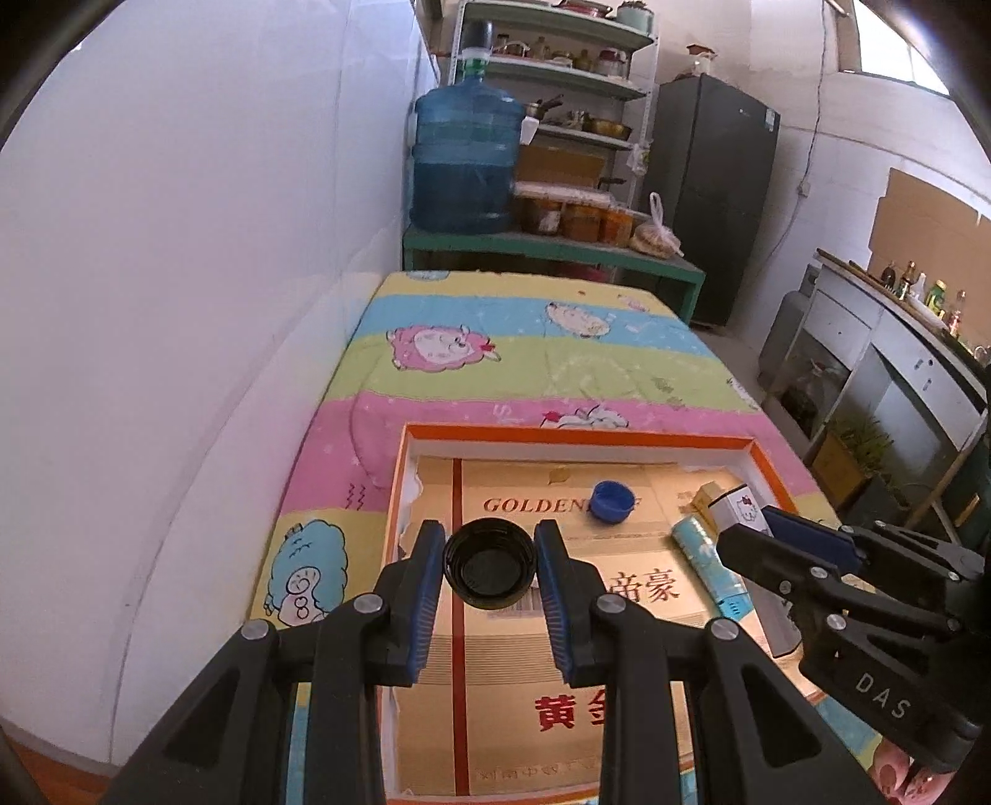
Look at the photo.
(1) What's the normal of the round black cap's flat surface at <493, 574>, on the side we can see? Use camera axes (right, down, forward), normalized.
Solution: (0.08, -0.40, -0.91)
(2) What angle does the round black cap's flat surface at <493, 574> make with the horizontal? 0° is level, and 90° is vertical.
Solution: 30°.
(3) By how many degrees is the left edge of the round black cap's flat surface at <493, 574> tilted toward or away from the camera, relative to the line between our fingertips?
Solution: 3° toward.
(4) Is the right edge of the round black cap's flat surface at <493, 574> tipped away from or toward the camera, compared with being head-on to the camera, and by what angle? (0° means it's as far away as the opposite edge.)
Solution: 5° away.
